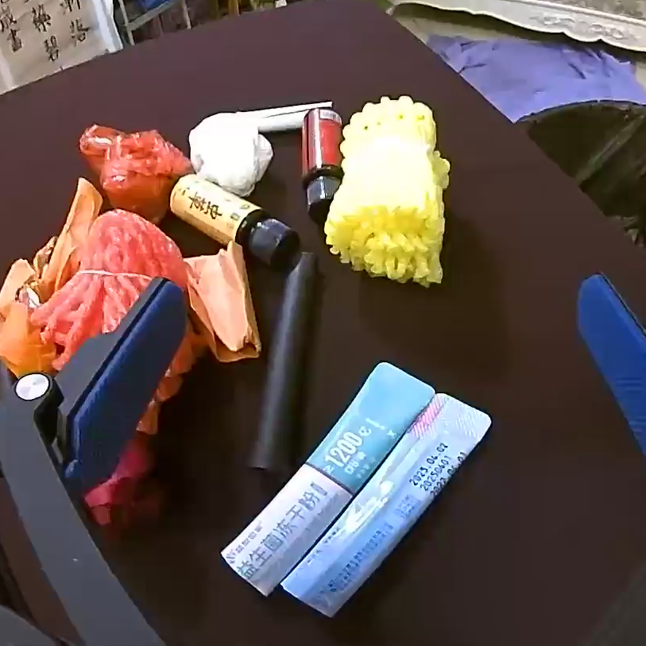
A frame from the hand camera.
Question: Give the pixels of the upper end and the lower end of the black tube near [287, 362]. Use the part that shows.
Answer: [305, 252] and [272, 472]

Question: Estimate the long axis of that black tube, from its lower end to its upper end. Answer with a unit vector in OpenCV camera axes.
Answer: [0.11, -0.86, 0.50]

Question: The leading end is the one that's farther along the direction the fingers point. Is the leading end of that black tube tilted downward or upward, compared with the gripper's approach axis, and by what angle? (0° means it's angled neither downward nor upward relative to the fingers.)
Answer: 24 deg upward

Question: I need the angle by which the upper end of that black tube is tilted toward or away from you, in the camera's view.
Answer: 26 deg away from me

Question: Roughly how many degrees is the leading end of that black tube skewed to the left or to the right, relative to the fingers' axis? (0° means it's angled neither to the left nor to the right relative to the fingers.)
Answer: 2 deg to the right

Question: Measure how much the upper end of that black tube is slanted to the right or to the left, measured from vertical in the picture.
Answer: 9 deg to the right

